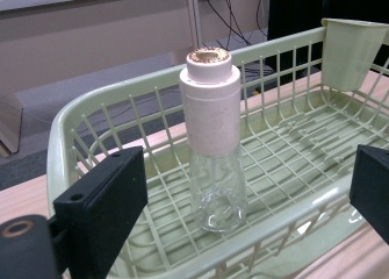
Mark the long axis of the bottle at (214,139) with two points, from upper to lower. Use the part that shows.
(205,47) and (222,232)
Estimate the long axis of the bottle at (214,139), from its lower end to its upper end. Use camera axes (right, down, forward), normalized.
(-0.12, -0.82, -0.56)
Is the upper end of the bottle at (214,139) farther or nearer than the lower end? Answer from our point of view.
nearer
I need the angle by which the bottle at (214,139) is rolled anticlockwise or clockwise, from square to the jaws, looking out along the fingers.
anticlockwise by 3°
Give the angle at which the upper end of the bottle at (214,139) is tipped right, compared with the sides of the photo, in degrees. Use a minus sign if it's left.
-5
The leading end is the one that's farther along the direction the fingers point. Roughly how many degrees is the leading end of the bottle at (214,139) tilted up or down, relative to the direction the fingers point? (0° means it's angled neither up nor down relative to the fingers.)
down by 73°
